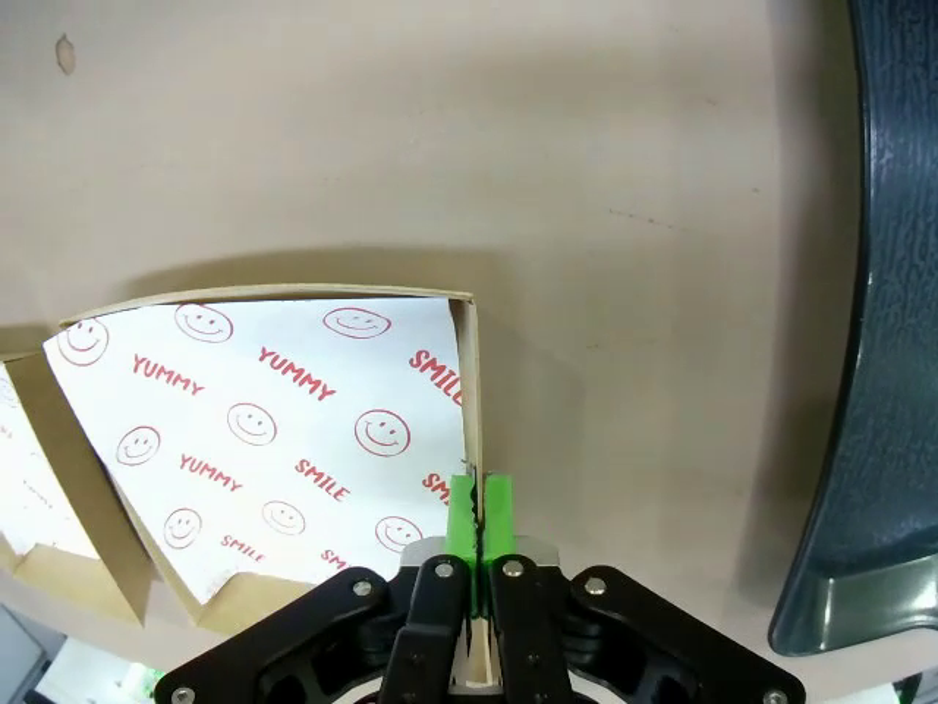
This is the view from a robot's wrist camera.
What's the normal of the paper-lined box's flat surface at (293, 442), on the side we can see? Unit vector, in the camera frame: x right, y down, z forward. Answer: (-0.10, 0.46, -0.88)
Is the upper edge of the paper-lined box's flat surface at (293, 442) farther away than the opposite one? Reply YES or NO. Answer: NO
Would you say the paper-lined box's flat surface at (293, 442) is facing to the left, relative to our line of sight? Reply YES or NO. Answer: YES
